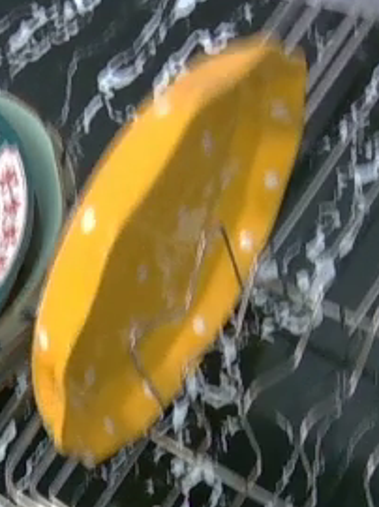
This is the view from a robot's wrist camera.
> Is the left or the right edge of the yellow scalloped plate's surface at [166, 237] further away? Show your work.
Normal (right, down, forward): (0.87, 0.45, -0.23)
Result: The right edge.
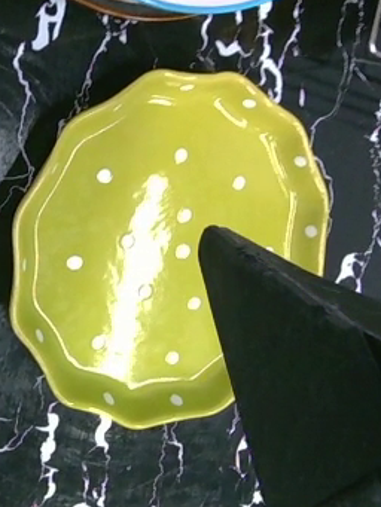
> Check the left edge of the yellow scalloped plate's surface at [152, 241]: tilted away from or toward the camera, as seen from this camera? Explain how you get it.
Normal (right, down, forward): (0.56, 0.27, -0.79)
Result: Toward the camera.
